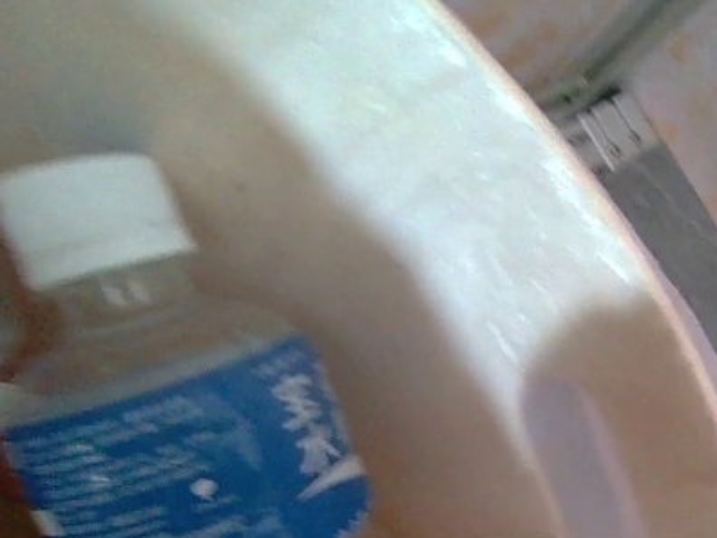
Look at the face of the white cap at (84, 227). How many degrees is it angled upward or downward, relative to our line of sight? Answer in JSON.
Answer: {"direction": "down", "degrees": 7}
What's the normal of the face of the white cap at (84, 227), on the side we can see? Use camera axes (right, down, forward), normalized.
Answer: x=0.15, y=0.16, z=-0.98
